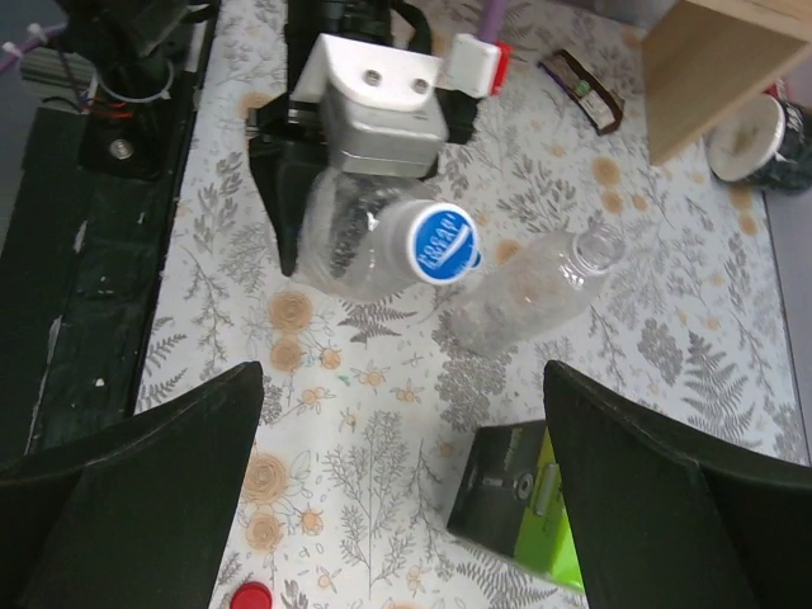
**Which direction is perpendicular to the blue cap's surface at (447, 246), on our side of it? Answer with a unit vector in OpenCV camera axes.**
x=0.38, y=0.24, z=-0.89

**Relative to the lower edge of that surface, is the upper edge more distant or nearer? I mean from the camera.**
nearer

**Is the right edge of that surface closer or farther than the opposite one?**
farther

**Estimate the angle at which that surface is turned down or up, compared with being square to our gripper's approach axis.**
up by 34 degrees

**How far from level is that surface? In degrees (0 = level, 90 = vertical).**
31 degrees

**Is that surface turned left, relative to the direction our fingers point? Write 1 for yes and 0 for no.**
0

